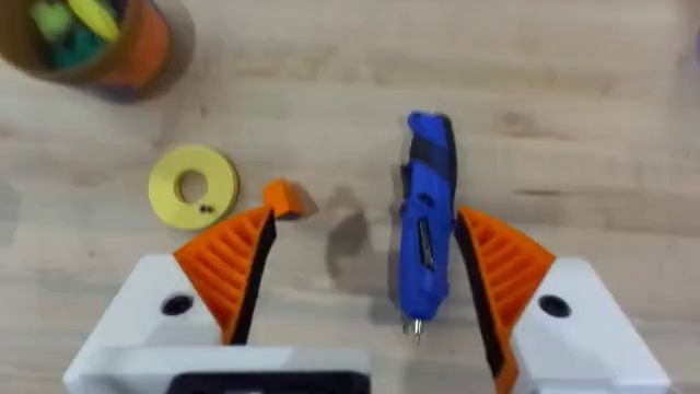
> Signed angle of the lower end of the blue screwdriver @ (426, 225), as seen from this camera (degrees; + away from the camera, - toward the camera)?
-4
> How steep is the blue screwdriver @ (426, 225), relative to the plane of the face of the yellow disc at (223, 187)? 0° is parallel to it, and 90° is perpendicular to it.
2°
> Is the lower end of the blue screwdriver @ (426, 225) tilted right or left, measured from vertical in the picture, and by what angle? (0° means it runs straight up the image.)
6° left
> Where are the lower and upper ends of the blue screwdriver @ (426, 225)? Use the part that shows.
(413, 342) and (438, 113)
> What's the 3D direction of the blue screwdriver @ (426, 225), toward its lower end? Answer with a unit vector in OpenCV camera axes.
[-0.13, 0.98, -0.11]
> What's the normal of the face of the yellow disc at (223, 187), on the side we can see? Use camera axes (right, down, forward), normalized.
[-0.05, -0.08, -1.00]
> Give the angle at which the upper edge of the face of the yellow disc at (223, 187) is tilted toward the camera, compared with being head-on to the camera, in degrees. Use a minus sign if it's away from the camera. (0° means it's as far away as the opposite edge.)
-6
